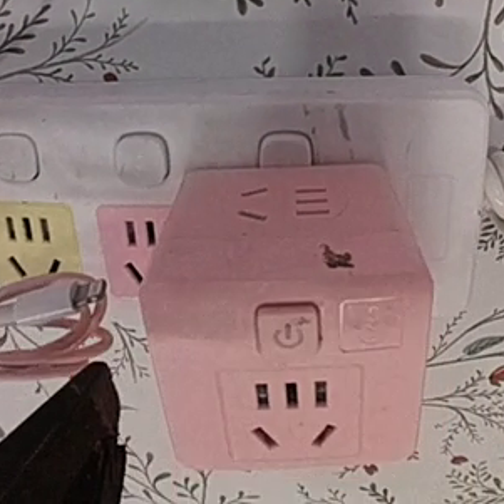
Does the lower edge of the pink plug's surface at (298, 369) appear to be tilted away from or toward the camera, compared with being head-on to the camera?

away

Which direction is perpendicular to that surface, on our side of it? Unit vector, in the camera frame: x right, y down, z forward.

[-0.06, 0.47, -0.88]

